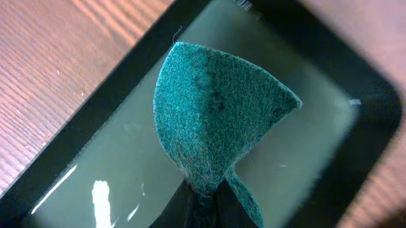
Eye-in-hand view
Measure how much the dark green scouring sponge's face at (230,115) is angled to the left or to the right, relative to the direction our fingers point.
right by 8°
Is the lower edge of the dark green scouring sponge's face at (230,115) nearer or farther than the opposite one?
nearer
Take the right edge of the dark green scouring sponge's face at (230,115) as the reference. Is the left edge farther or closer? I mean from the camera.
closer
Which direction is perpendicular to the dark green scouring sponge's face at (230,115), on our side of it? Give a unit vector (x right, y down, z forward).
[0.10, -0.18, -0.98]
